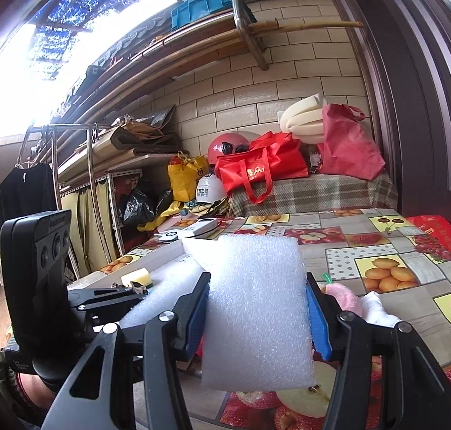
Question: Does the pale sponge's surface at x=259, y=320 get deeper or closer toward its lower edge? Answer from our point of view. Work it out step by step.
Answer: Normal (right, down, forward): x=-0.08, y=-0.66, z=-0.74
Result: closer

